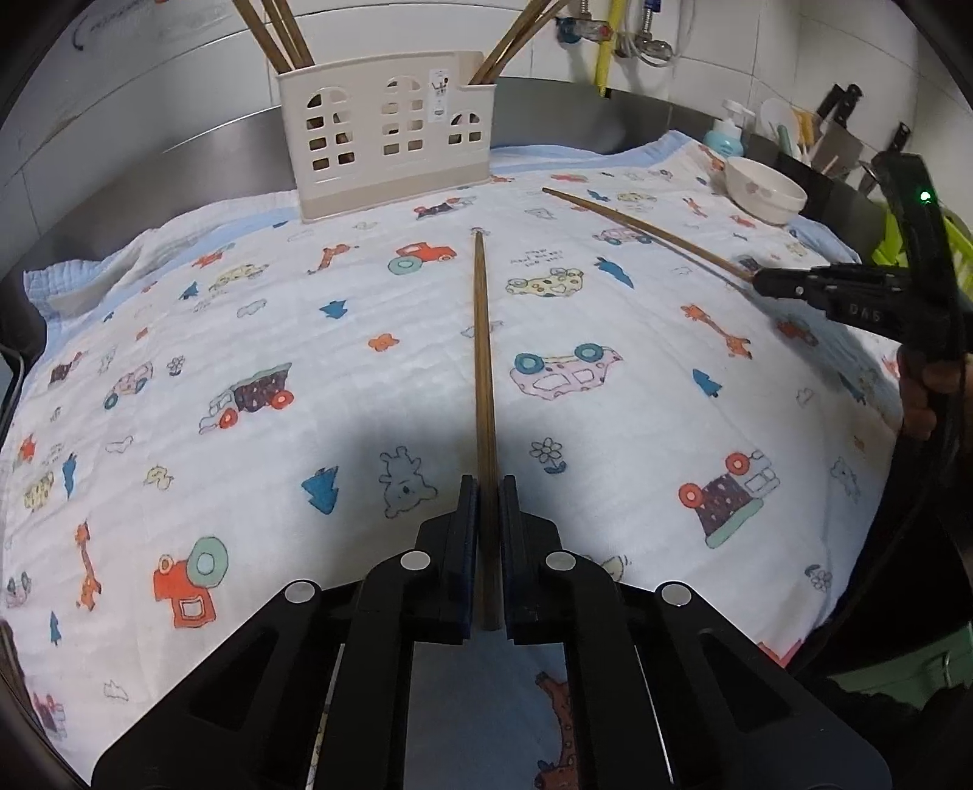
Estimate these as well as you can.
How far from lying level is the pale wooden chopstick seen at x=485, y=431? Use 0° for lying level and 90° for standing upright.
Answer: 0°
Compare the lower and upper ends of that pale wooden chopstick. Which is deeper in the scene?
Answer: Upper
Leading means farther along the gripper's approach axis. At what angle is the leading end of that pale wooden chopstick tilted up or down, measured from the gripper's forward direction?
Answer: 35° up
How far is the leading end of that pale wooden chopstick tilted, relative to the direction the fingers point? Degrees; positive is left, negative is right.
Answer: 2
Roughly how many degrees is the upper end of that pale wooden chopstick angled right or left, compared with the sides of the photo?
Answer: 2° left
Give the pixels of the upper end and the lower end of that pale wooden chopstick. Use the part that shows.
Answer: x=478, y=231 and x=494, y=629
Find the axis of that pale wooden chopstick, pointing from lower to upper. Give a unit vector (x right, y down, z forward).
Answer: (-0.03, -0.77, 0.64)
